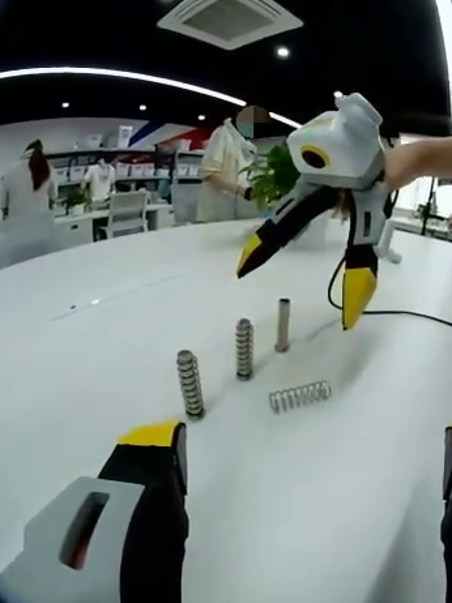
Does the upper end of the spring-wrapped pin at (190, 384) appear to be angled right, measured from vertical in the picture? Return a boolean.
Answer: False
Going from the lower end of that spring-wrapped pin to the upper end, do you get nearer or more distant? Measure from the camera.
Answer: Nearer
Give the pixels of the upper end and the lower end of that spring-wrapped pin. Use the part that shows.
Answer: (185, 350) and (196, 417)
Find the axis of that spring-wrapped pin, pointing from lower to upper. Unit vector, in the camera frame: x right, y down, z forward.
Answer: x=0.00, y=-0.93, z=-0.37
